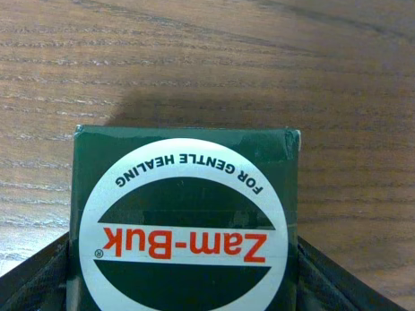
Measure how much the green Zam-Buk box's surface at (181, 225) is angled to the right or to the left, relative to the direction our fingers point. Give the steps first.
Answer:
Normal (right, down, forward): [0.09, -0.04, -1.00]
Fingers: [-0.08, -0.44, 0.90]
Result: 0°
